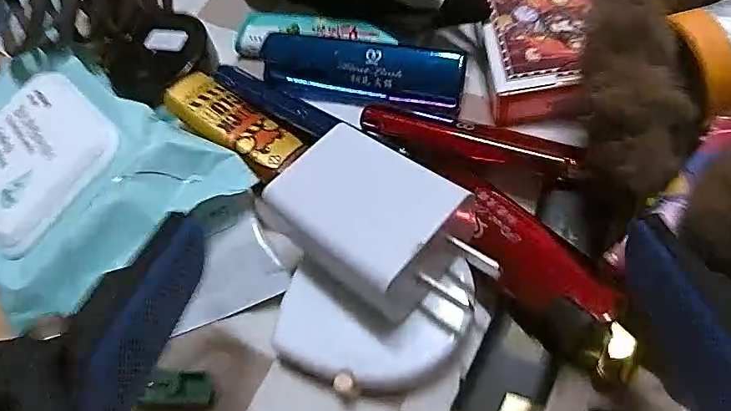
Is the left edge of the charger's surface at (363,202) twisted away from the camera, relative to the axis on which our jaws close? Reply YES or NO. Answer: YES
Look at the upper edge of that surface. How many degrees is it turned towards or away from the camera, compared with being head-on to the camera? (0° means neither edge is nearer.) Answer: 34° away from the camera
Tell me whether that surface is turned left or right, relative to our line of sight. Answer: Left
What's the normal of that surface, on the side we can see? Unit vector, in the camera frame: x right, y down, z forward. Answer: (-0.22, -0.54, -0.81)
